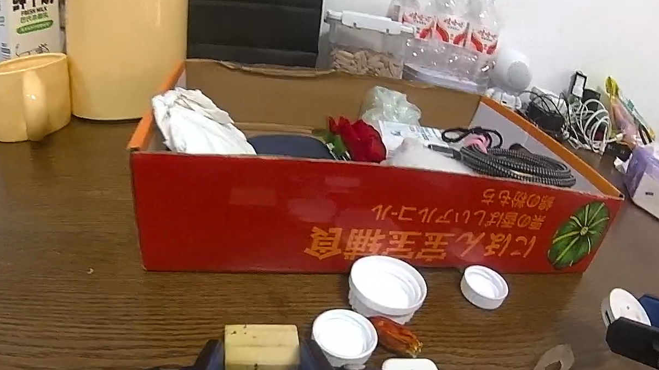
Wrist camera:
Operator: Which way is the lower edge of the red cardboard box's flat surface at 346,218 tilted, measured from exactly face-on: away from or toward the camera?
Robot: away
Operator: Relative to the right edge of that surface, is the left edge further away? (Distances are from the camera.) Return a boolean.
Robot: false
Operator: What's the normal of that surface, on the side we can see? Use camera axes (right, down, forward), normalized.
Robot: x=0.20, y=0.52, z=-0.83
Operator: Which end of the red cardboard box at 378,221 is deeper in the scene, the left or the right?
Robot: right
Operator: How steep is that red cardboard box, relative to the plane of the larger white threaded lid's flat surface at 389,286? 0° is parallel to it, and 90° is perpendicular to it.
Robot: 1 degree
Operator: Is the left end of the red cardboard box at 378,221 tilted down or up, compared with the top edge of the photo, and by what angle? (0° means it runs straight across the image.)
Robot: up by 2 degrees
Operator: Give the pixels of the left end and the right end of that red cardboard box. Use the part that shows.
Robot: 128,215 and 621,235
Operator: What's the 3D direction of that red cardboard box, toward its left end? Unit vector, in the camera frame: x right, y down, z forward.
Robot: x=-0.96, y=-0.04, z=-0.26
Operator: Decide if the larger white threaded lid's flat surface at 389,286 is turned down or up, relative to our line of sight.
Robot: up
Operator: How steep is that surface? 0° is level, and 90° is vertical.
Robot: 4 degrees
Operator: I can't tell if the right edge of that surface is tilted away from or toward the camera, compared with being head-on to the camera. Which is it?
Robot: away
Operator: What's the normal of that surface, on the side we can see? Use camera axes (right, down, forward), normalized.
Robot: x=0.20, y=-0.84, z=-0.50
